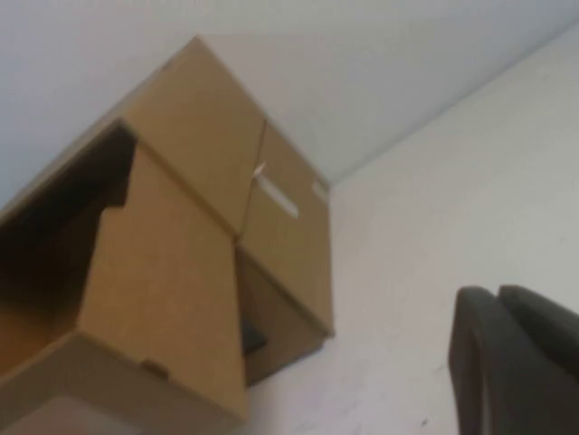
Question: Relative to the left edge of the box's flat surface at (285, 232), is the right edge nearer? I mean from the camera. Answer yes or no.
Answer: no

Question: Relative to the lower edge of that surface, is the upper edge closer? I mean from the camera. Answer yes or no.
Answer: no

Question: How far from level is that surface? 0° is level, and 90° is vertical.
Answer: 89°

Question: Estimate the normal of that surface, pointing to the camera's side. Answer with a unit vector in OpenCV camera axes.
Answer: x=0.78, y=-0.52, z=-0.35

